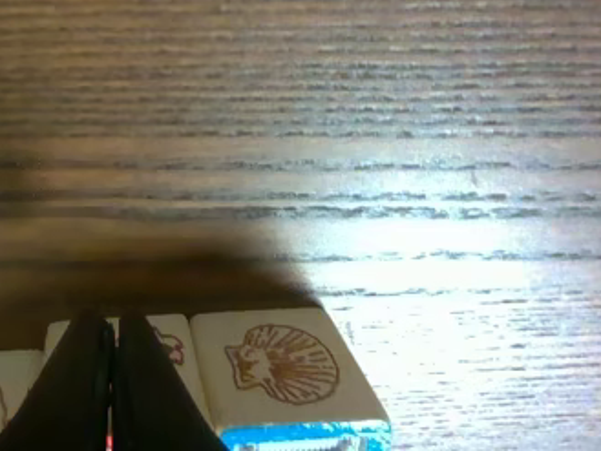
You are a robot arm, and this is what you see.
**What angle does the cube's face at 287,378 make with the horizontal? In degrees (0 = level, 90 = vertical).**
82°

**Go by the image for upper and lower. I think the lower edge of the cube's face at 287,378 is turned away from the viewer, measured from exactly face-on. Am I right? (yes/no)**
No

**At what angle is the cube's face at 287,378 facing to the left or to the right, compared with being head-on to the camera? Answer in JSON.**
{"direction": "right", "degrees": 10}

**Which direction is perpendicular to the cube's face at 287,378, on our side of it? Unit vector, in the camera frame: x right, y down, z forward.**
x=0.13, y=-0.81, z=-0.57

